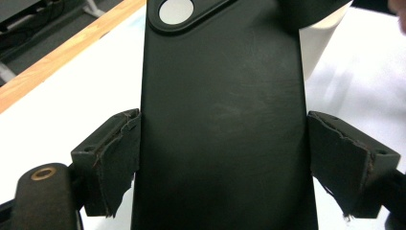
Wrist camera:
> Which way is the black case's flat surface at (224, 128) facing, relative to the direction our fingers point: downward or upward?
Up.
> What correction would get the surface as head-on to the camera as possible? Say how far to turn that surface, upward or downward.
Turn it 7° down.
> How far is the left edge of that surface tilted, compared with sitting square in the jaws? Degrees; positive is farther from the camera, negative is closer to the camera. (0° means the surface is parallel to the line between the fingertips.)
5
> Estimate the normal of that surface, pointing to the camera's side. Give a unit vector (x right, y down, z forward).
[-0.09, -0.19, -0.98]
